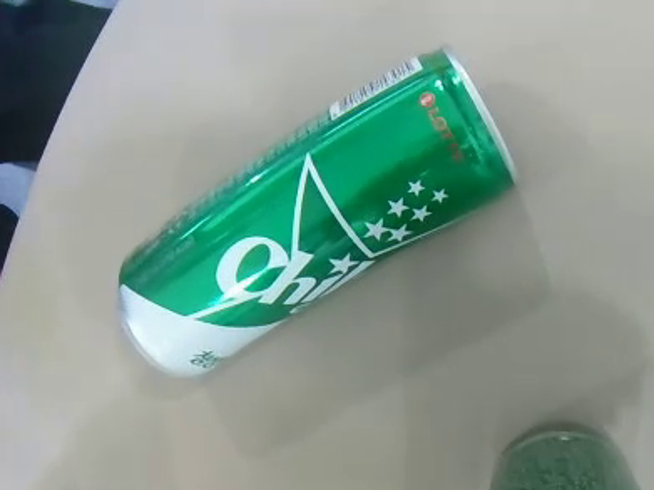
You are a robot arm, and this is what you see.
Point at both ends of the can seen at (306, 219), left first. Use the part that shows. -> (138, 348) and (487, 109)
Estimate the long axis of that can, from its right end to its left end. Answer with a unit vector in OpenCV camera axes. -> (-0.81, 0.53, 0.24)
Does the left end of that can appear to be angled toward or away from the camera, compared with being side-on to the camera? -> Away.
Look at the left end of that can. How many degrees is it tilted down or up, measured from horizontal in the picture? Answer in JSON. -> {"direction": "down", "degrees": 34}
